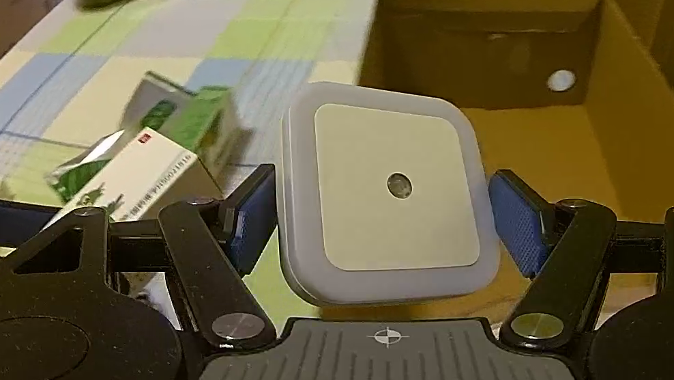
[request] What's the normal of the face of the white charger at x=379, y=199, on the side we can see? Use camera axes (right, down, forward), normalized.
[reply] (0.32, -0.44, -0.84)
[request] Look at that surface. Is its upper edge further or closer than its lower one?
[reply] Further
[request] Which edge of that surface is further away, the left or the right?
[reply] The right edge
